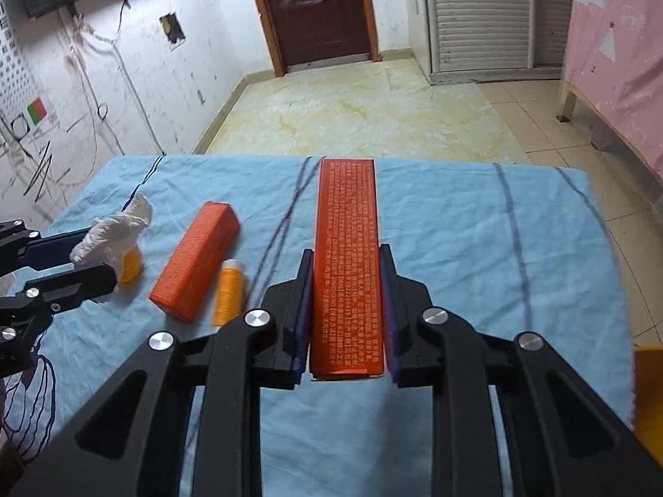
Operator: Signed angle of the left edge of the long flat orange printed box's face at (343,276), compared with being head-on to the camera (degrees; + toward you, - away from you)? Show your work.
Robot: Normal (right, down, forward): x=-0.01, y=-0.45, z=-0.89
Result: 2
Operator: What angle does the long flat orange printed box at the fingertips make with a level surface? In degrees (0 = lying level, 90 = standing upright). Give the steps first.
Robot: Ends: upper (345,158); lower (349,381)
Axis, lower to upper (right, down, forward): x=0.01, y=-0.89, z=0.45
Up: x=-0.19, y=-0.58, z=-0.79
Result: 9 degrees
